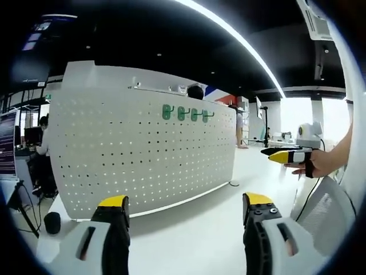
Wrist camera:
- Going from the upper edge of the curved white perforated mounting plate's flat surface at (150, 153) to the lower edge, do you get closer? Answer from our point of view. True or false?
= false
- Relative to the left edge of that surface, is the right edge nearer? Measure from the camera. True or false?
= false
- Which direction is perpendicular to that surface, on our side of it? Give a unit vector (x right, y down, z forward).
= x=0.56, y=0.07, z=-0.83
